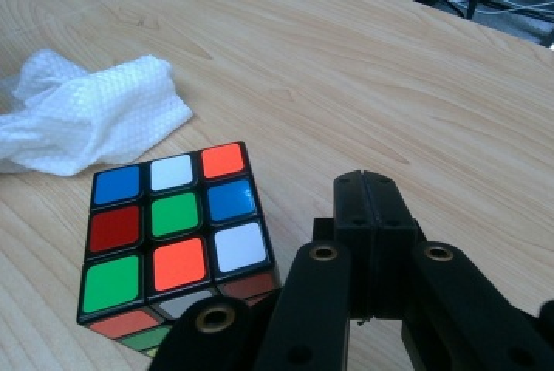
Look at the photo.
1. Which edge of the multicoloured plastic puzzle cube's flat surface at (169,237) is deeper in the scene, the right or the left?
the left edge
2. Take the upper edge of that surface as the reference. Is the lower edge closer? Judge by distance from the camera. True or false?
true
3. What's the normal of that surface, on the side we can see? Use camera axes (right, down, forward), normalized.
(-0.09, -0.60, -0.79)
